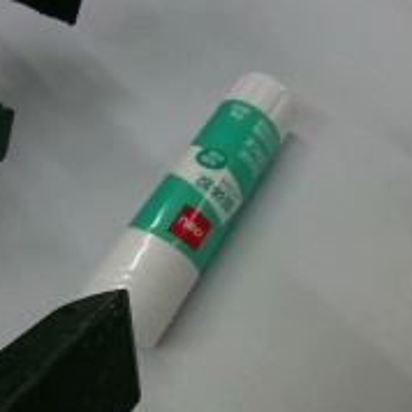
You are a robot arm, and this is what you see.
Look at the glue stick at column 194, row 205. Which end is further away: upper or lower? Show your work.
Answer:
Ends: upper column 278, row 83; lower column 110, row 330
Axis, lower to upper (right, down, forward): [0.51, -0.76, 0.40]
Result: upper
